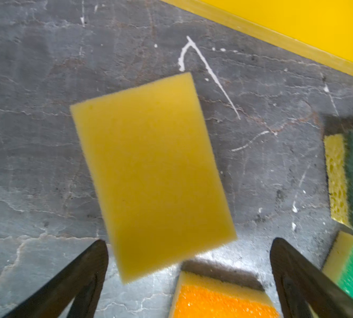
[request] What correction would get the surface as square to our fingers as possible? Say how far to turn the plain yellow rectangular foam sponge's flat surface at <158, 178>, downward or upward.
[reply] Turn it 28° downward
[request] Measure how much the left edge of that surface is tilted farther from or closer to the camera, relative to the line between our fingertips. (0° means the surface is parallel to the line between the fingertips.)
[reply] 5° closer to the camera
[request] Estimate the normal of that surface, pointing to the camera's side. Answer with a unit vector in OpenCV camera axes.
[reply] [0.03, 0.01, -1.00]
